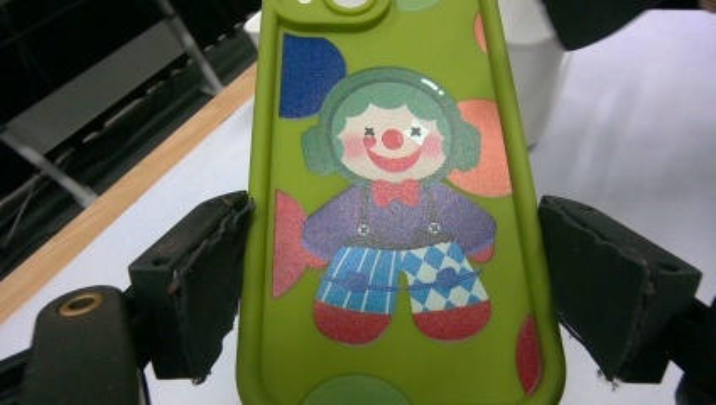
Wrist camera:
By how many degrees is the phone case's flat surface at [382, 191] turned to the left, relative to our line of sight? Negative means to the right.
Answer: -5
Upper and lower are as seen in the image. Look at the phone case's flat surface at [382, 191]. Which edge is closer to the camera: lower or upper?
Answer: the lower edge
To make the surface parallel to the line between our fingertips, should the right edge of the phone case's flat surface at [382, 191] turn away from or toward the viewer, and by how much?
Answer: turn it toward the viewer by 1°
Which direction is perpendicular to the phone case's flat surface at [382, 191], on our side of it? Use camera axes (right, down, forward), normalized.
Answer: (0.03, -0.28, -0.96)
